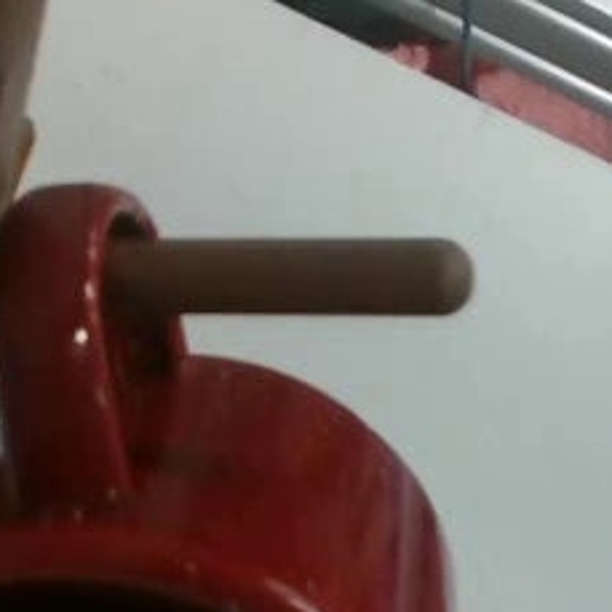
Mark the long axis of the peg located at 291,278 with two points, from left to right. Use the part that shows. 105,278 and 474,277
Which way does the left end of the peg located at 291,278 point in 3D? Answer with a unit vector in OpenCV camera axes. (-0.94, 0.00, 0.33)
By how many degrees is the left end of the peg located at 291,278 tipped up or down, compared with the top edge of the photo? 0 deg
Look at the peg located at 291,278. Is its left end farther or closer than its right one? Farther
